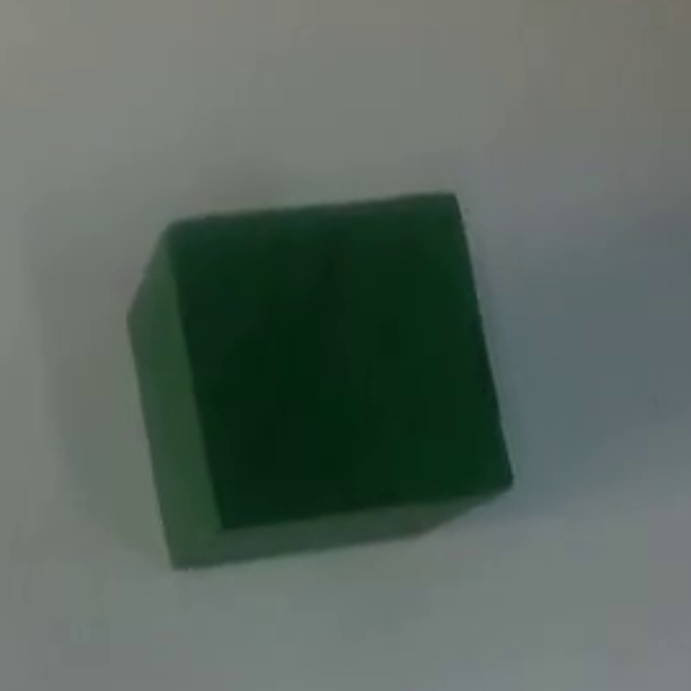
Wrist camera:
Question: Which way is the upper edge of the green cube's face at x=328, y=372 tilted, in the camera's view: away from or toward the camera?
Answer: away

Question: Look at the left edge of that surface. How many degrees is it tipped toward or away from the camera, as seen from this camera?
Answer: toward by 12°

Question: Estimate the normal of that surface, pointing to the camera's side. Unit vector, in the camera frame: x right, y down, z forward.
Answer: x=0.21, y=-0.28, z=-0.94

